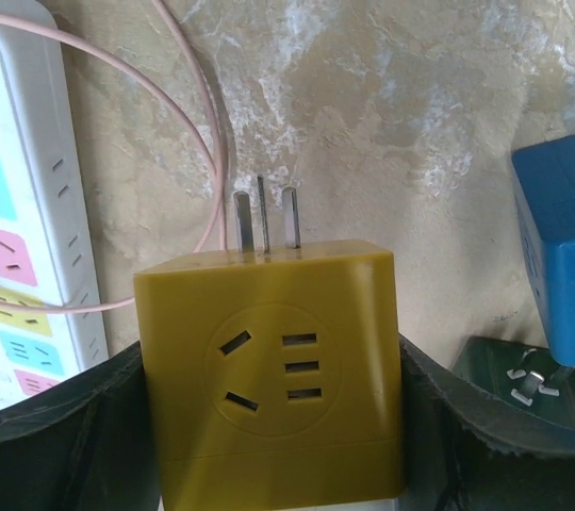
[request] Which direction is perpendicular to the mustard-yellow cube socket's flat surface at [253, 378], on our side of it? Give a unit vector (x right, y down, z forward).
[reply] [-0.01, 0.08, -1.00]
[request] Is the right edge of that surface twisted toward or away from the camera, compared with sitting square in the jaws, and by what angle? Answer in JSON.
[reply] {"direction": "away", "degrees": 2}
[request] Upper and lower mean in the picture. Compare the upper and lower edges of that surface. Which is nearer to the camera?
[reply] upper
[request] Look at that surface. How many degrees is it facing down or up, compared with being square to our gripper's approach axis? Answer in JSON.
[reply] {"direction": "up", "degrees": 43}
